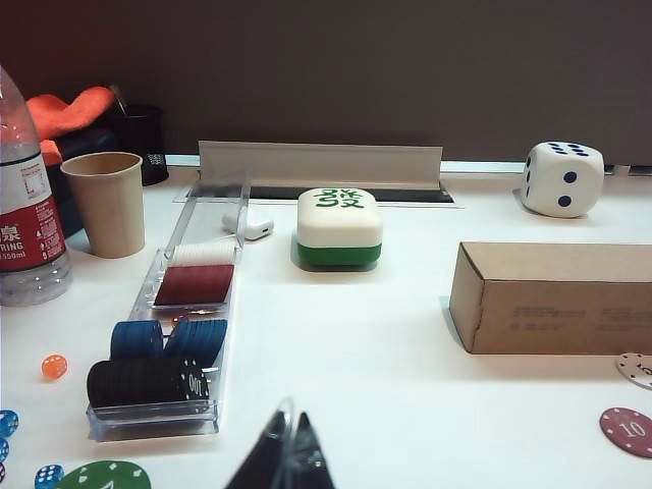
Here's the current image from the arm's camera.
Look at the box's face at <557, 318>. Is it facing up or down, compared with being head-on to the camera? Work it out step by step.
Normal (right, down, forward): (0.01, 0.42, -0.91)
Result: Down
